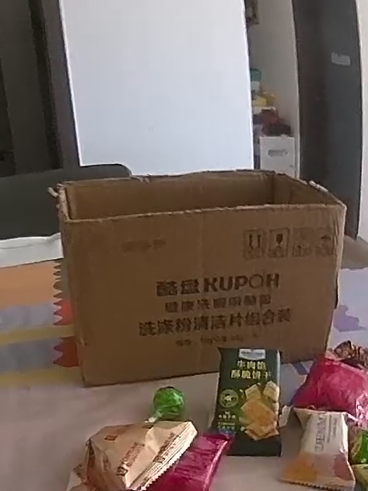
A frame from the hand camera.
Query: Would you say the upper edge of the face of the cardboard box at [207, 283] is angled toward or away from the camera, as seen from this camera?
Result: Toward the camera
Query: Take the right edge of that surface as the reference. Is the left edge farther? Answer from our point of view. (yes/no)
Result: No
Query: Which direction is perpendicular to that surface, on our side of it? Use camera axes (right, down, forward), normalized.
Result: (0.21, 0.34, -0.92)
